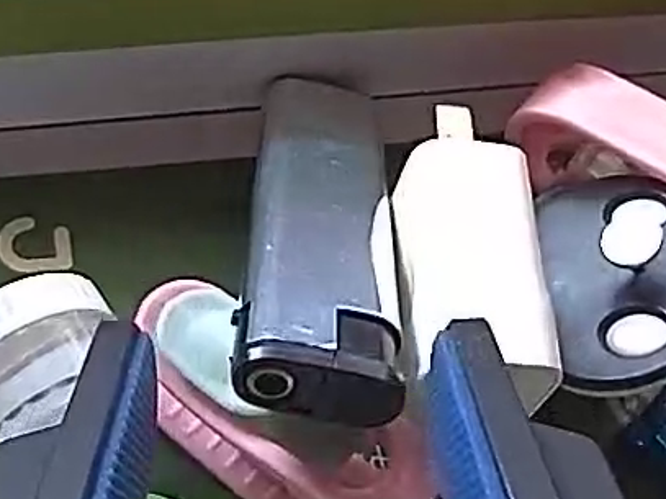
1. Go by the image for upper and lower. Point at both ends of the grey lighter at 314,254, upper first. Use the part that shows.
314,76 and 313,431
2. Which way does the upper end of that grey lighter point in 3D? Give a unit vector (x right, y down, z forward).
[-0.02, -0.64, 0.77]
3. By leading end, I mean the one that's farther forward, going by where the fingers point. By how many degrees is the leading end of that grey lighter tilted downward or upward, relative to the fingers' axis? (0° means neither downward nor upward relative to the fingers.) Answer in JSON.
{"direction": "up", "degrees": 15}
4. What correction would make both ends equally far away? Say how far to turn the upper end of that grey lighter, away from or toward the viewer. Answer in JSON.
{"turn": "toward", "degrees": 52}
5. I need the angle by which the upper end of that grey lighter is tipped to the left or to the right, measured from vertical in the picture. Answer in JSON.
{"direction": "none", "degrees": 0}
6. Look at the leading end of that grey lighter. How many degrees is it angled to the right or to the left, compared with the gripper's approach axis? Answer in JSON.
{"direction": "right", "degrees": 2}
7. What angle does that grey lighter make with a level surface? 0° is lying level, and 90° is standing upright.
17 degrees
